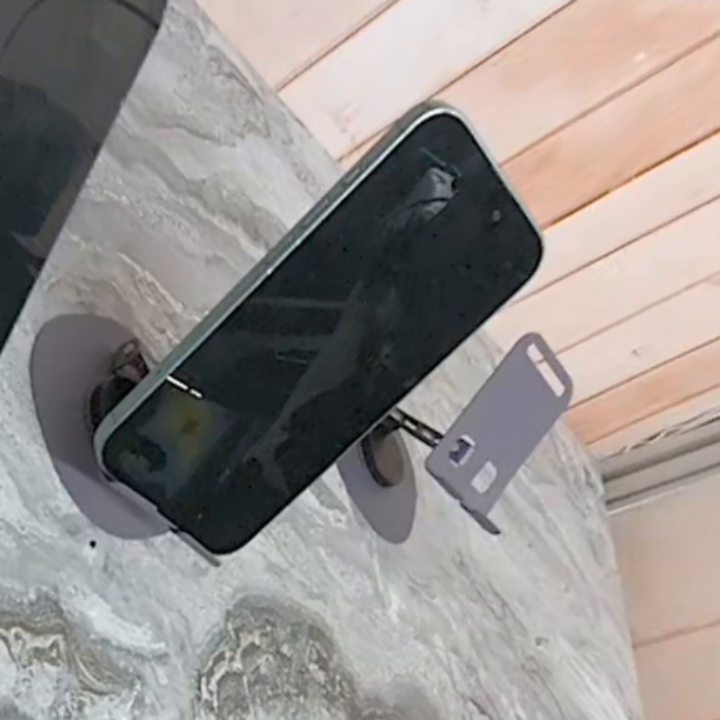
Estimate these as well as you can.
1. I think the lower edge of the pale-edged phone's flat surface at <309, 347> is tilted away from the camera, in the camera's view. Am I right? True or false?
true
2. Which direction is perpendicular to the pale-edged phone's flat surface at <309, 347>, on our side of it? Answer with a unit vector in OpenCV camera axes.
(0.38, 0.48, -0.79)
